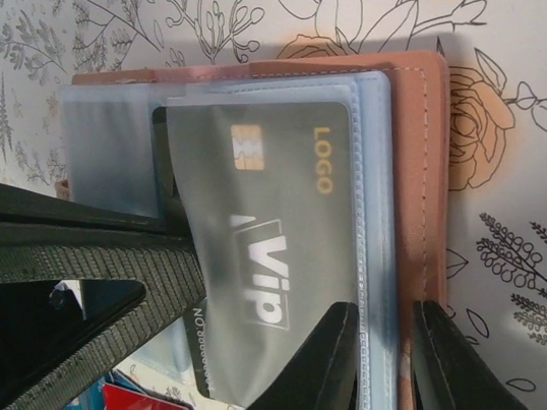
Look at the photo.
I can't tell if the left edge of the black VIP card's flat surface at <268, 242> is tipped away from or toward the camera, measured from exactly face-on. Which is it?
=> Away.
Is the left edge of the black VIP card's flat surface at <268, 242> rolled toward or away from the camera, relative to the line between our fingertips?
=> Away.
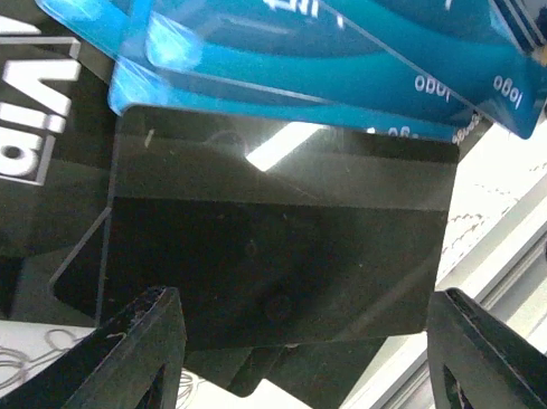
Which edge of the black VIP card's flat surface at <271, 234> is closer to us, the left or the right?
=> Left.
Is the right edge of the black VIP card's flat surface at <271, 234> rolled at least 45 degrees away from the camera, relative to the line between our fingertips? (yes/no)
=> No.
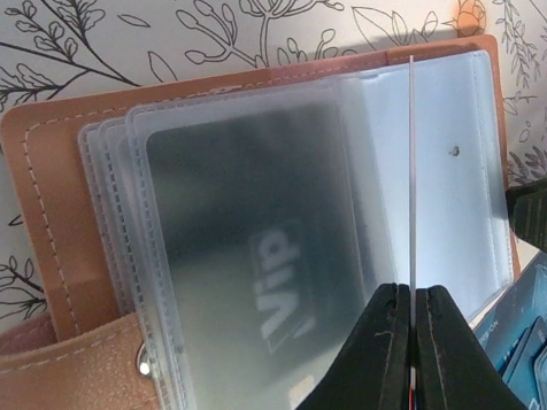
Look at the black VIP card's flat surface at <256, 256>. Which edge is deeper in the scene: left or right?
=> Right.
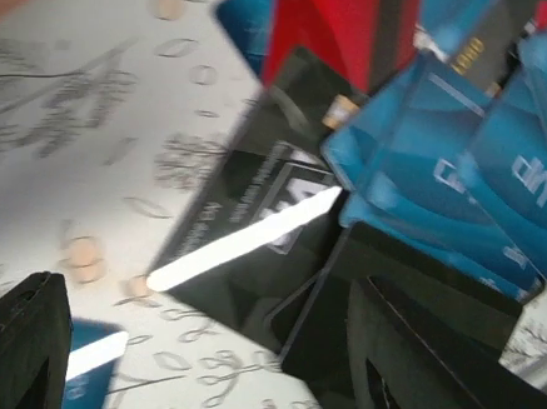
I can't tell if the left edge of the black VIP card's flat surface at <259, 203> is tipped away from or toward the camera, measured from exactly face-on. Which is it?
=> Toward.
